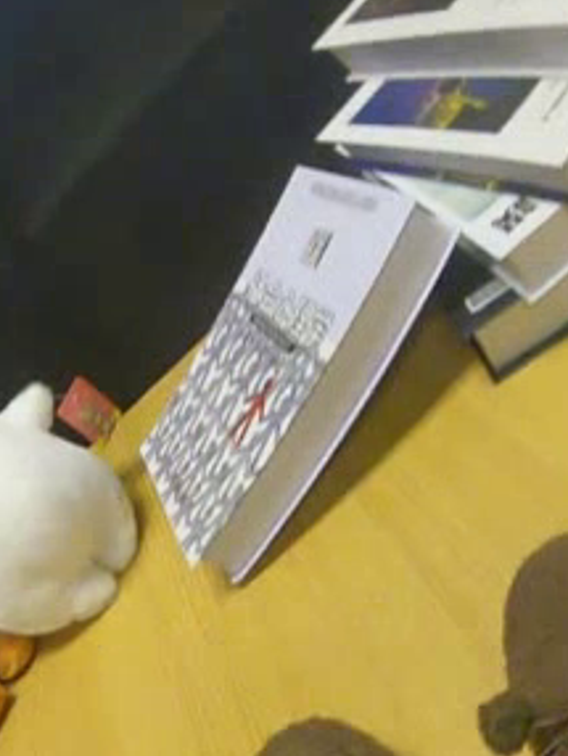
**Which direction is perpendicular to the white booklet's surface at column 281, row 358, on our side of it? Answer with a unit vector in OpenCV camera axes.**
[-0.80, -0.41, -0.44]

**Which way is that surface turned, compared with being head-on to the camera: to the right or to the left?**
Left

